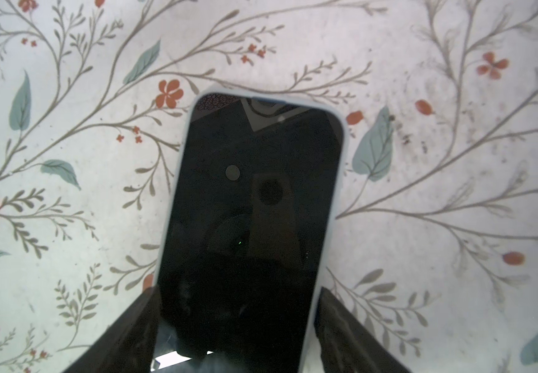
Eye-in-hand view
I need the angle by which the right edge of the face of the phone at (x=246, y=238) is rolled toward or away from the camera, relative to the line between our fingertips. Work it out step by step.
Normal (right, down, forward): x=0.01, y=-0.01, z=-1.00
Line between the fingertips: x=0.99, y=-0.01, z=0.16
Result: 8 degrees toward

